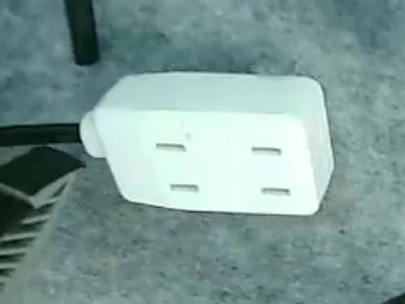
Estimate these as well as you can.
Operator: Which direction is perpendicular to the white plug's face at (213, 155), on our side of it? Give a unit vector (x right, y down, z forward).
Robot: (-0.34, 0.58, -0.74)
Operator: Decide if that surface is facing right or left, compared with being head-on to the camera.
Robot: left
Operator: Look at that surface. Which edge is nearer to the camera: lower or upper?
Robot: upper
